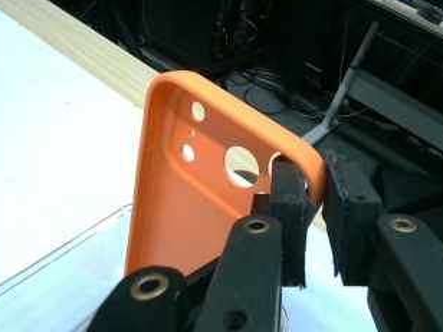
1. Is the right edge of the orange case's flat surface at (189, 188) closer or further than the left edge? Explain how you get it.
Normal (right, down, forward): [-0.57, 0.31, -0.76]
Result: Closer
